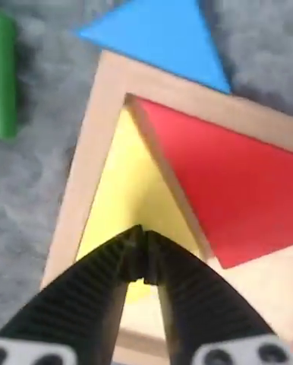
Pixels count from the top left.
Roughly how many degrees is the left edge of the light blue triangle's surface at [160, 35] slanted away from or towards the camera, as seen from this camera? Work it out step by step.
Normal (right, down, forward): x=-0.09, y=0.37, z=-0.92
Result: 3 deg away from the camera.
